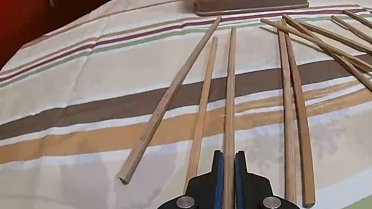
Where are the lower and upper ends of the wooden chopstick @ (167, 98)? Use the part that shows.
(121, 183) and (220, 16)
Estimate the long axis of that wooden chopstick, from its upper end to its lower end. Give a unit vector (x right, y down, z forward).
(-0.36, 0.70, -0.62)
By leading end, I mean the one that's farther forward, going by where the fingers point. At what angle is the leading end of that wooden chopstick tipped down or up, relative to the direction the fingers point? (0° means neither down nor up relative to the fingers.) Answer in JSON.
{"direction": "up", "degrees": 30}
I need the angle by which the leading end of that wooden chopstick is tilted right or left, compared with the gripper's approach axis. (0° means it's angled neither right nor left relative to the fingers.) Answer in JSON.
{"direction": "right", "degrees": 16}
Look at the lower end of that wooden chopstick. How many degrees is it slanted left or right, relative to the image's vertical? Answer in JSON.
{"direction": "left", "degrees": 31}
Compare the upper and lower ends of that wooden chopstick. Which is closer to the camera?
Lower
